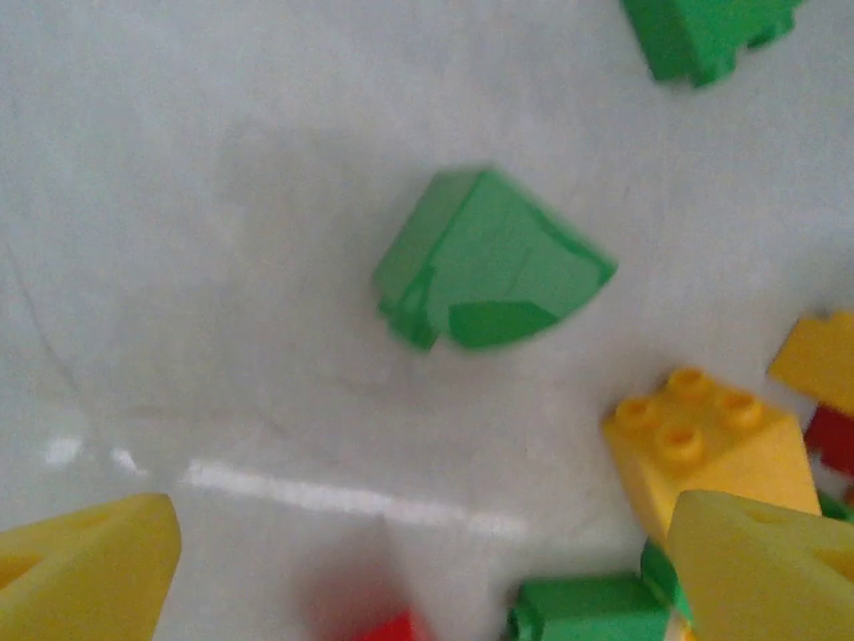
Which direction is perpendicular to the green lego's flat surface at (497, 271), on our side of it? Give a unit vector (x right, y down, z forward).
x=0.21, y=0.23, z=-0.95
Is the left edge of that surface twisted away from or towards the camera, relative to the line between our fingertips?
Towards
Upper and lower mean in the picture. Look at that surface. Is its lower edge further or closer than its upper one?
Further
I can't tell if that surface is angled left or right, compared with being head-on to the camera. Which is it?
Right
